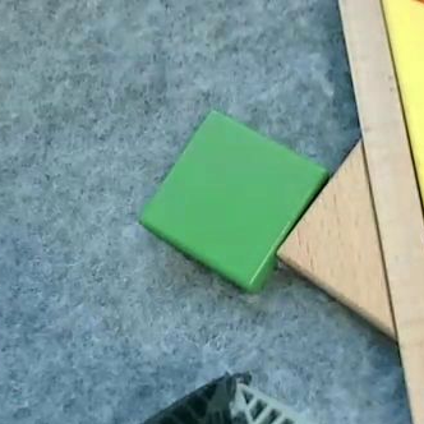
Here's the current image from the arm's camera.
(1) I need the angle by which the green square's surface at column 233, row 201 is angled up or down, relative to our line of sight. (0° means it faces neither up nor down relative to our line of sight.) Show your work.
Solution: Normal (right, down, forward): (-0.26, -0.33, -0.91)
Result: 21° up
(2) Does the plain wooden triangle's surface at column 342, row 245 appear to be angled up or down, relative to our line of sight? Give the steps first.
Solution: Normal (right, down, forward): (-0.29, -0.30, -0.91)
Result: up
